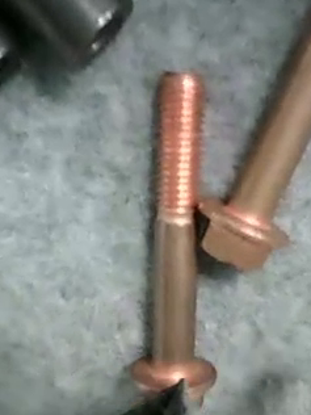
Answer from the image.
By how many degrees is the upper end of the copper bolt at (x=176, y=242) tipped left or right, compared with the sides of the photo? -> 2° right
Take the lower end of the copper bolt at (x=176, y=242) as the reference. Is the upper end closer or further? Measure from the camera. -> closer
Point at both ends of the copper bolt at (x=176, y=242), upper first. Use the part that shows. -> (x=182, y=73) and (x=170, y=400)
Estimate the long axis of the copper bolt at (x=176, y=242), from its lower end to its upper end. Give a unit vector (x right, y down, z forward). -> x=0.03, y=-0.99, z=-0.16
